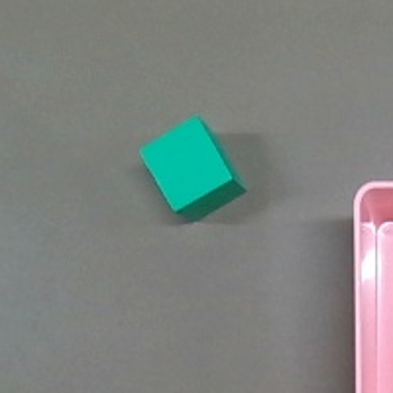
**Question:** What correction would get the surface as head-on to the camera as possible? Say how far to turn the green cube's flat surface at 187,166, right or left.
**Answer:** turn it right by 15 deg

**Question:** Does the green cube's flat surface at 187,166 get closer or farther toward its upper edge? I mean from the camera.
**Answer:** farther

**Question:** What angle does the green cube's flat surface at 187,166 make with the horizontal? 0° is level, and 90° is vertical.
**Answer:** 1 deg

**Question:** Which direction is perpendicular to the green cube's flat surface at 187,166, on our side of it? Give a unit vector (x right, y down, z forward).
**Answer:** x=-0.26, y=-0.12, z=-0.96

